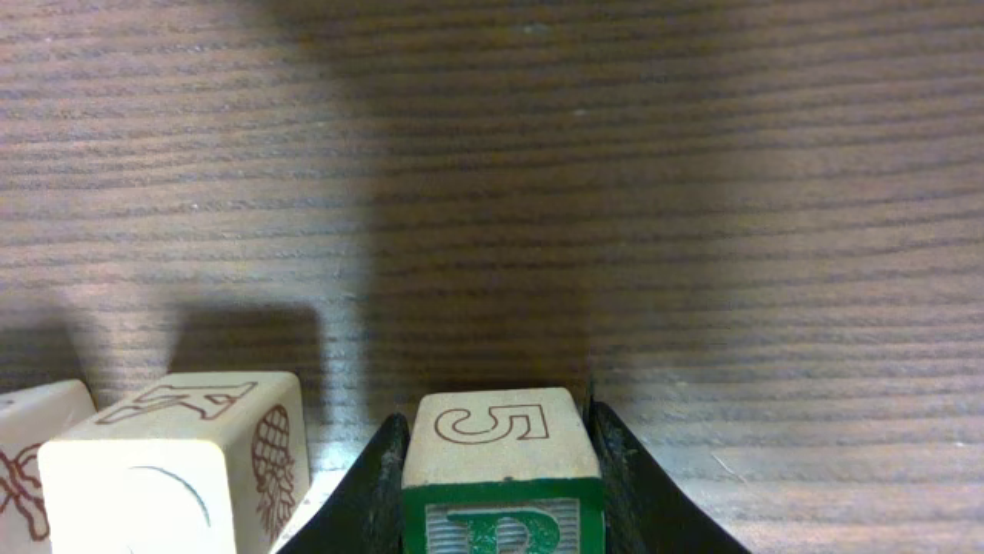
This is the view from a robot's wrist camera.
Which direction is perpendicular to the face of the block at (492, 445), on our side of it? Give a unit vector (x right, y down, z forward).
[-0.04, -0.97, -0.23]
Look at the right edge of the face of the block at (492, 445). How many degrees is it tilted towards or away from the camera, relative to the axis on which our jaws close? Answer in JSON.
{"direction": "towards", "degrees": 3}
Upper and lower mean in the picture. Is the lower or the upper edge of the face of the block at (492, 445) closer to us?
lower
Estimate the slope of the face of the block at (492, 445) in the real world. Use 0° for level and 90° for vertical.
85°
